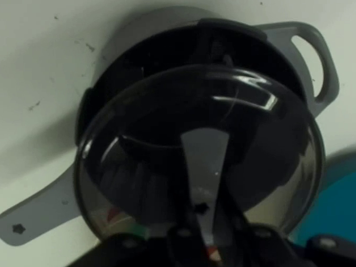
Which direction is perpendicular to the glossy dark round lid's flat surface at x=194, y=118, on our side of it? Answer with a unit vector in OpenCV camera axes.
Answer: x=0.08, y=0.36, z=-0.93
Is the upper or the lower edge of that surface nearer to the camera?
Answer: Upper
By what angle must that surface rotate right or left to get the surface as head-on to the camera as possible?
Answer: Turn it 7 degrees left
